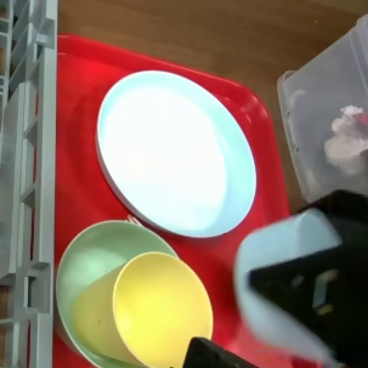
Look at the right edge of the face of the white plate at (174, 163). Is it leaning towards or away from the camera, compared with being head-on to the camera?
away from the camera

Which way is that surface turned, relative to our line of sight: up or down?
up

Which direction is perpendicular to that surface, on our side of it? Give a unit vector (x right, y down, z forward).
[0.62, -0.37, -0.69]

